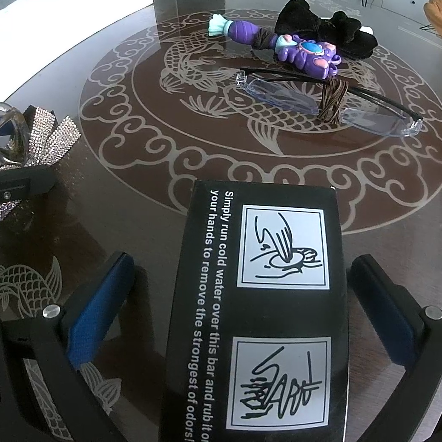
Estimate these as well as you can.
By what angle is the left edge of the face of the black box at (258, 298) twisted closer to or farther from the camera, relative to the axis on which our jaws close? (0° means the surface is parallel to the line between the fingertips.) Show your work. Normal (right, down, forward): (-0.04, -0.50, -0.86)
Line between the fingertips: (1.00, 0.01, -0.07)
Result: 1 degree closer.
